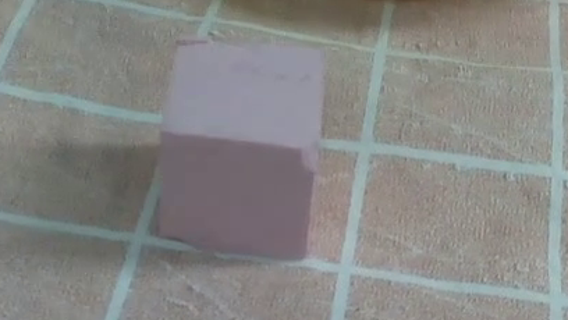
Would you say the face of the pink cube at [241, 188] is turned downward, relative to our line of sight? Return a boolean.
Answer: true
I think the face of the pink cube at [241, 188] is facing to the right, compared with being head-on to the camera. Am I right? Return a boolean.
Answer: false
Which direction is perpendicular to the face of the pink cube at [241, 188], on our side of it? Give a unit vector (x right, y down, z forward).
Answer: [-0.11, 0.69, -0.72]
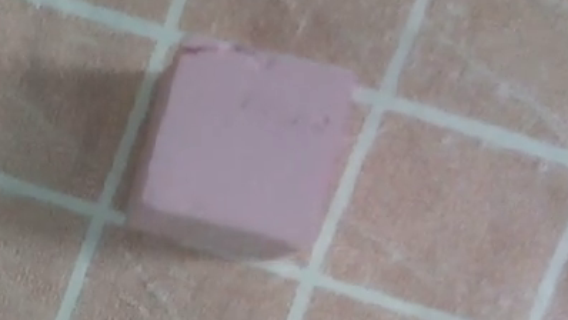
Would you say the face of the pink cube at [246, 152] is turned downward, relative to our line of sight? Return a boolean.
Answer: false
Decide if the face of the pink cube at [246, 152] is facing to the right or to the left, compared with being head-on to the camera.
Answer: to the right
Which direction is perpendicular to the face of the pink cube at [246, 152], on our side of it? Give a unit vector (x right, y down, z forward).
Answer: [0.20, -0.14, -0.97]
